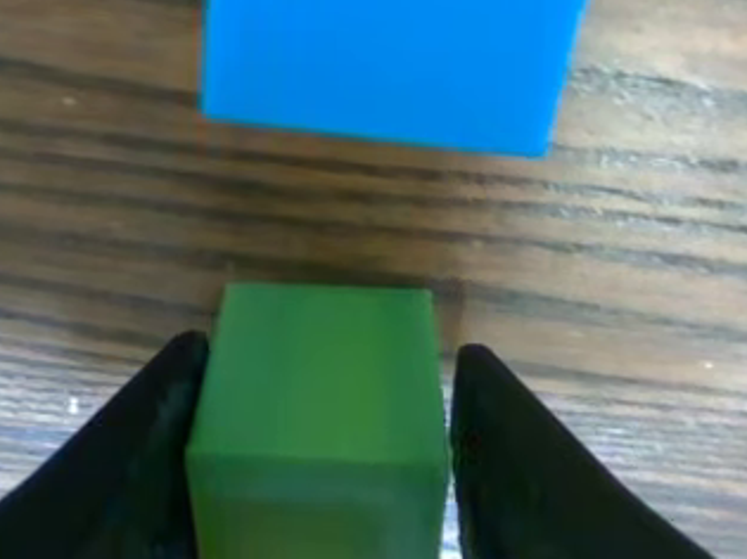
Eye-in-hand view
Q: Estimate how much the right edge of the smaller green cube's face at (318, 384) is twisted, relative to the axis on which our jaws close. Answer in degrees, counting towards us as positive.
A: 0
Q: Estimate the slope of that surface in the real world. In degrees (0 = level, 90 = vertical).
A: 85 degrees
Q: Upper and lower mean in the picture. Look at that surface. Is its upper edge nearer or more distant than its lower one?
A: more distant
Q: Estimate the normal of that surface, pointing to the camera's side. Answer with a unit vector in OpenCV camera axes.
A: [0.06, -0.74, -0.67]
